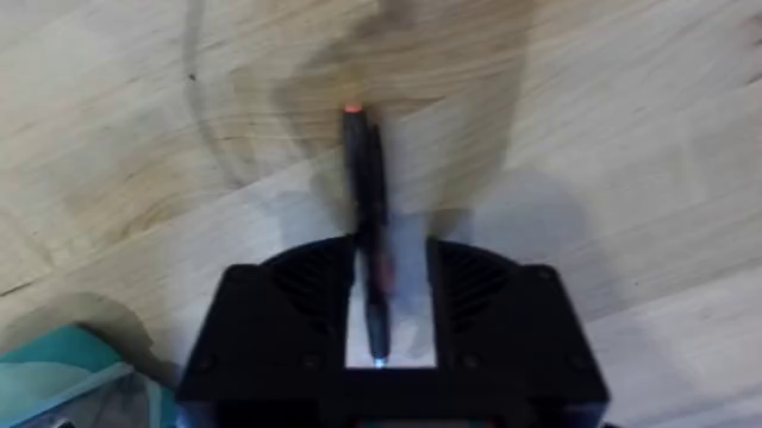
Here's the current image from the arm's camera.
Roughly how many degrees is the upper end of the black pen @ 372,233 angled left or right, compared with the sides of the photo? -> 5° left
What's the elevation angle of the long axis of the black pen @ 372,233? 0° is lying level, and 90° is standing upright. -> 0°
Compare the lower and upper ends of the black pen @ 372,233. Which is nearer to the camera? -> upper
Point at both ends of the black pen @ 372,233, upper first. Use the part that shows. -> 360,103 and 384,367
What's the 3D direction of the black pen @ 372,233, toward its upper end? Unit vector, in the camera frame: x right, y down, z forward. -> (-0.07, -0.91, -0.41)
